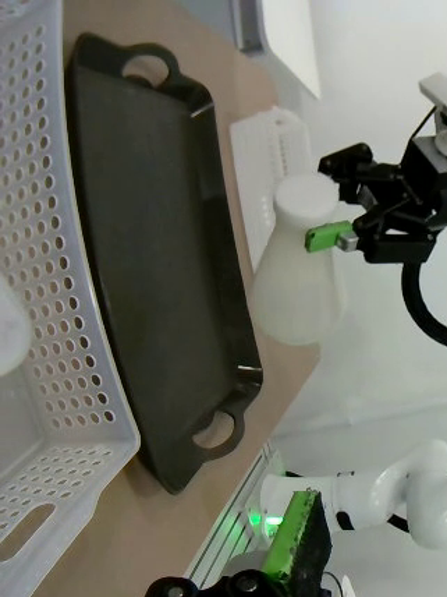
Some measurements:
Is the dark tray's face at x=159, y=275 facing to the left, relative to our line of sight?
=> No
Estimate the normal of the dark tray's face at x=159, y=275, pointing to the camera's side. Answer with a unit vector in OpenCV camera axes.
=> x=0.90, y=-0.18, z=-0.41
